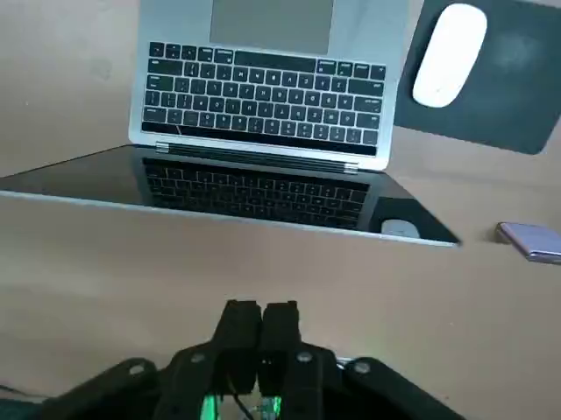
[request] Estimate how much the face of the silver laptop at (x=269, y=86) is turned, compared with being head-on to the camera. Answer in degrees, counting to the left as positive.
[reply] 5
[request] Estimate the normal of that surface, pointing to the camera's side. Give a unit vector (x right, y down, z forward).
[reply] [-0.05, 0.07, -1.00]
